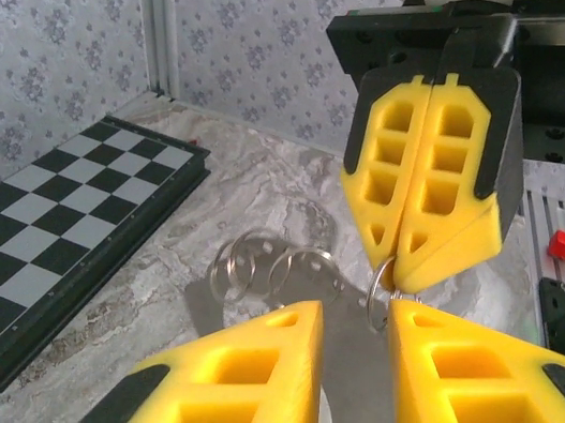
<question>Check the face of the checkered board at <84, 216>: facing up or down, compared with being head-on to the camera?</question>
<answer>up</answer>
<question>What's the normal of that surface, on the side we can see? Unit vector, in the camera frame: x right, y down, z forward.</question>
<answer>x=0.10, y=-0.70, z=-0.71</answer>
